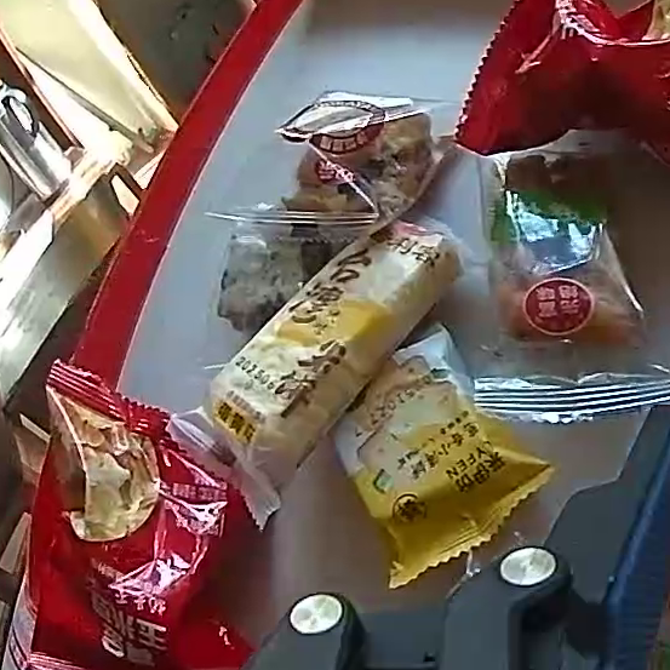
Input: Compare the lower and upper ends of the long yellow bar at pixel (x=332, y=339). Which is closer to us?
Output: Lower
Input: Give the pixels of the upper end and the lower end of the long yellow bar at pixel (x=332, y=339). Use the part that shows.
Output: (x=444, y=229) and (x=229, y=453)
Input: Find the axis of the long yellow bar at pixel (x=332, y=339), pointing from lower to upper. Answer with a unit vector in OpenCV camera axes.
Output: x=0.70, y=-0.67, z=0.24
